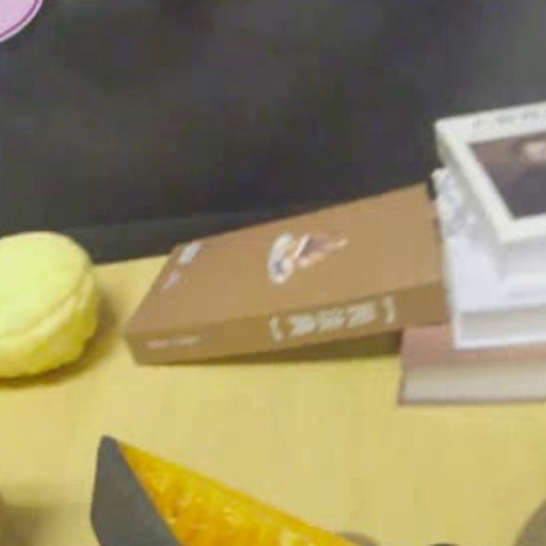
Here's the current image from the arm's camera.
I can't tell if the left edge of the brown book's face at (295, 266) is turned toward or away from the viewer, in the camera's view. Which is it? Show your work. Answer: Normal (right, down, forward): [-0.29, -0.82, -0.49]
Result: away from the viewer
